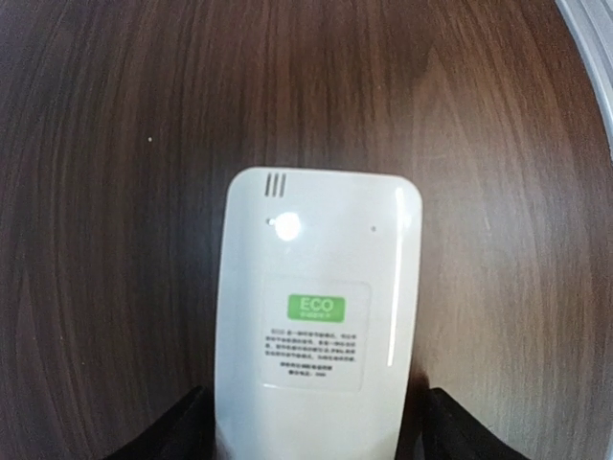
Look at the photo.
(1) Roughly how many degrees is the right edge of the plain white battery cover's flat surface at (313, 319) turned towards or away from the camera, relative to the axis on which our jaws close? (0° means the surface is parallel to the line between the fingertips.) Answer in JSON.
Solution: {"direction": "towards", "degrees": 3}
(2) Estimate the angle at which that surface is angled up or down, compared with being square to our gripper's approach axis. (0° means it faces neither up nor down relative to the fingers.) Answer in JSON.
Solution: {"direction": "up", "degrees": 29}
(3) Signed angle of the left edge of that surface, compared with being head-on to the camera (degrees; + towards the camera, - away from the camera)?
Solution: -4
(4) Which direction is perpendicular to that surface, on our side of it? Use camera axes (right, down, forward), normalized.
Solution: x=-0.08, y=-0.11, z=-0.99
